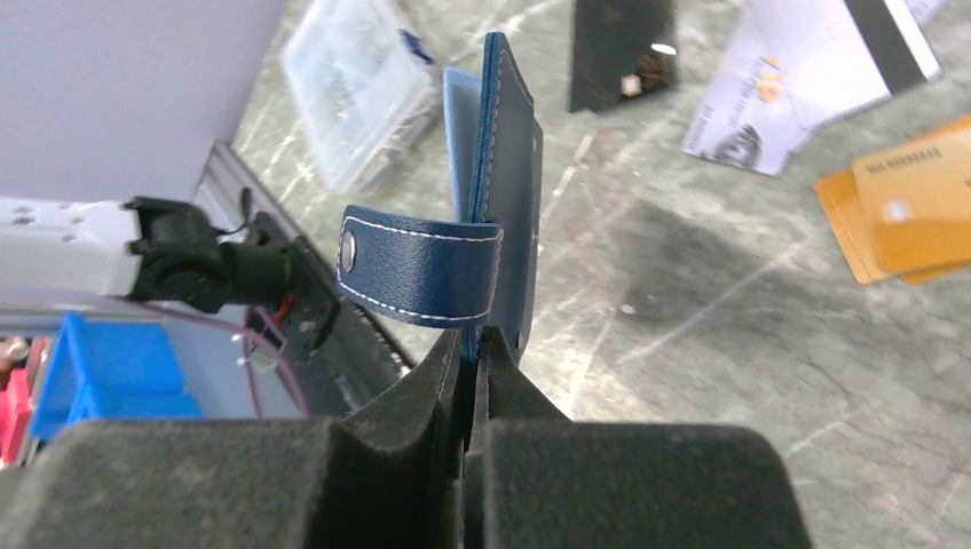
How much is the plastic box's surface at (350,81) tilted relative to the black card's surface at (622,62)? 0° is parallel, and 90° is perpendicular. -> 2 degrees
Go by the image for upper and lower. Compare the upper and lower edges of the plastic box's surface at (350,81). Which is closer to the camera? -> The lower edge
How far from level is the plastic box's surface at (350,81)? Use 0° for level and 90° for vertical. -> 1 degree
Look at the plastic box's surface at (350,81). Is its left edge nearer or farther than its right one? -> Farther
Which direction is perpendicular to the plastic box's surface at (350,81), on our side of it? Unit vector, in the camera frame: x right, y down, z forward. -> (-0.62, -0.12, -0.78)
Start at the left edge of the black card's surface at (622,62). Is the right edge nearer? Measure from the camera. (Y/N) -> Y
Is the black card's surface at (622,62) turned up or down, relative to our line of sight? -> Up
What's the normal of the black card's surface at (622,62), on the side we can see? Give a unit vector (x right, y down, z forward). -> (-0.65, -0.11, -0.75)
